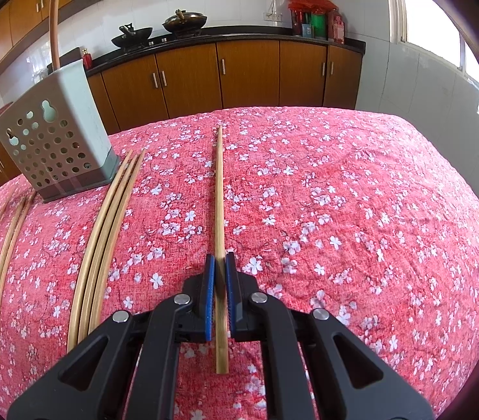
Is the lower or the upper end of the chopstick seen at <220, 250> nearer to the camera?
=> the lower end
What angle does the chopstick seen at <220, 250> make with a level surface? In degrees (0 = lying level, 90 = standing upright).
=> 1 degree
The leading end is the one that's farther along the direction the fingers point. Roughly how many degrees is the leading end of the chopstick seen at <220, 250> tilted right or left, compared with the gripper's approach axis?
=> 0 degrees
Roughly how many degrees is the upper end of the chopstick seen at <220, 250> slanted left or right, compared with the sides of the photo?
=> 0 degrees
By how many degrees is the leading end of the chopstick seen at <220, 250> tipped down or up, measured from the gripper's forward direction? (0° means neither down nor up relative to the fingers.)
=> up by 35 degrees
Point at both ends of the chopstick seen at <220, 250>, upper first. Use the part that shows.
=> <219, 125> and <221, 374>
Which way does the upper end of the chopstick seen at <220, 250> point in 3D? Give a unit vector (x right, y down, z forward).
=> x=-0.07, y=-0.76, z=0.64
